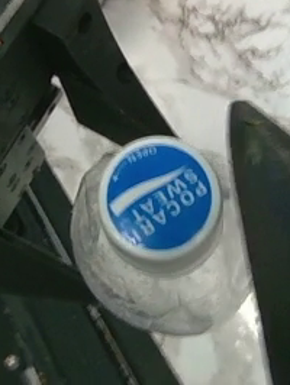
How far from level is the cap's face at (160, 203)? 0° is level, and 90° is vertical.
28°
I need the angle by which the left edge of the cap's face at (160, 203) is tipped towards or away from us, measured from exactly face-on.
3° away from us
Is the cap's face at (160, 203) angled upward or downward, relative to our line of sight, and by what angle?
8° upward
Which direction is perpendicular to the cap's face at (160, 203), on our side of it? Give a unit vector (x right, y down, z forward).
[-0.08, -0.15, -0.99]
